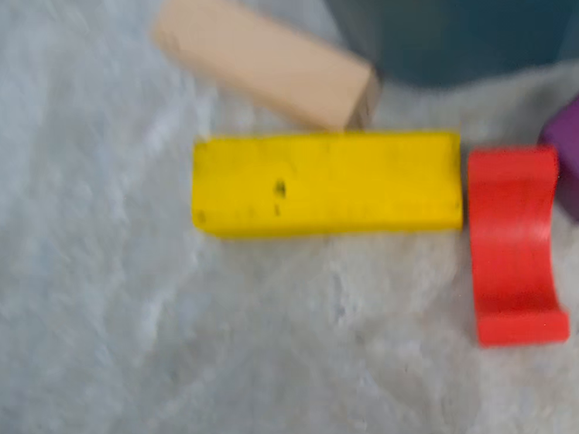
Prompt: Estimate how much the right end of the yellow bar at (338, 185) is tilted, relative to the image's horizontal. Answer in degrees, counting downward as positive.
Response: -2

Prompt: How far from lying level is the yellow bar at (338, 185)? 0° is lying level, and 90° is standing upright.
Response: 0 degrees

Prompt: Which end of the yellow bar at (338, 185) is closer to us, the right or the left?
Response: the right end

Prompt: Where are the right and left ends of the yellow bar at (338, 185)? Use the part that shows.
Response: (462, 179) and (186, 191)

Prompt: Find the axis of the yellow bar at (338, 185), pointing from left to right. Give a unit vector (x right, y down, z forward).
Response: (0.91, -0.09, -0.40)

